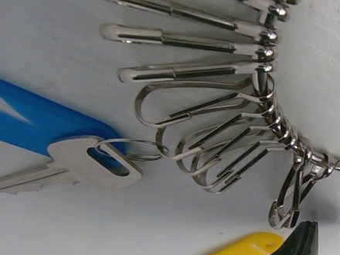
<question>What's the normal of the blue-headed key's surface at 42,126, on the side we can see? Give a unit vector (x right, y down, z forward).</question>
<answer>[-0.19, 0.63, -0.75]</answer>
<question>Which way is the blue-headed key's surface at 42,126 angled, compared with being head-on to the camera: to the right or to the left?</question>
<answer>Left.</answer>
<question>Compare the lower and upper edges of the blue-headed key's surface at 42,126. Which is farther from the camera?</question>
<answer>Lower.</answer>
